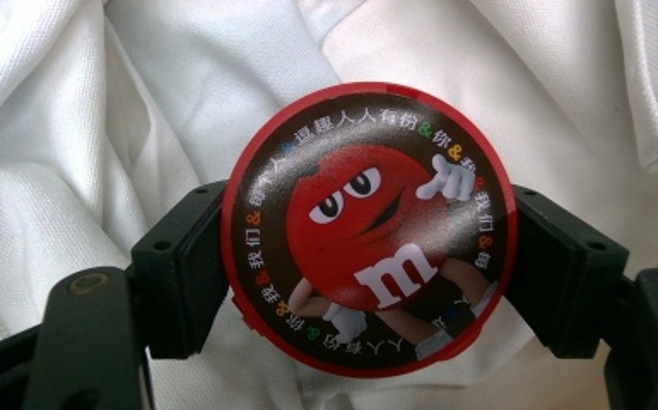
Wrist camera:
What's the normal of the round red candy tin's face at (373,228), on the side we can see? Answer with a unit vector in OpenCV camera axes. (-0.01, 0.07, -1.00)
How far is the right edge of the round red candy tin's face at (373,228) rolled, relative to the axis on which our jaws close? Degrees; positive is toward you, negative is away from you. -1
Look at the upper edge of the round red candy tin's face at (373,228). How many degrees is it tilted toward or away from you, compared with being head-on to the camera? toward me by 8 degrees
